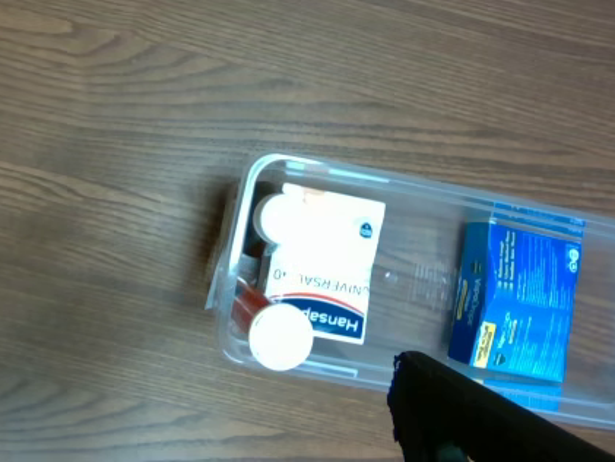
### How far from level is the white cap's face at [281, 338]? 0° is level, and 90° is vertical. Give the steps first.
Normal (right, down, forward): [0.32, 0.03, -0.95]
Up: [0.36, 0.02, -0.93]
Result: 3°

